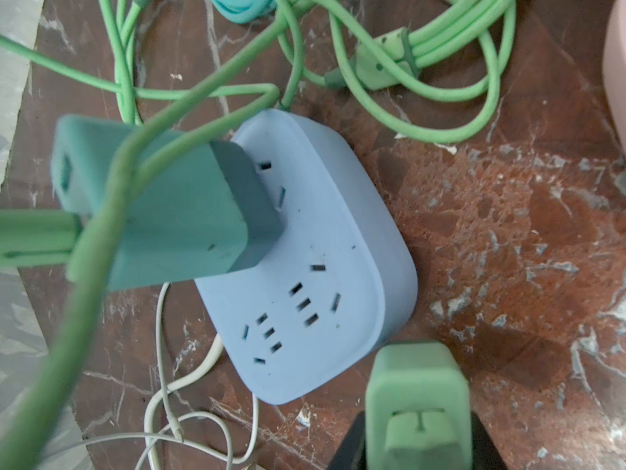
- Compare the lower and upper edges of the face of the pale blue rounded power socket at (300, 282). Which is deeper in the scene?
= the lower edge
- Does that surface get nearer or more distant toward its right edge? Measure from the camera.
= nearer
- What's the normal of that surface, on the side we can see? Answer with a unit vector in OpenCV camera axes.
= [-0.69, 0.08, -0.72]
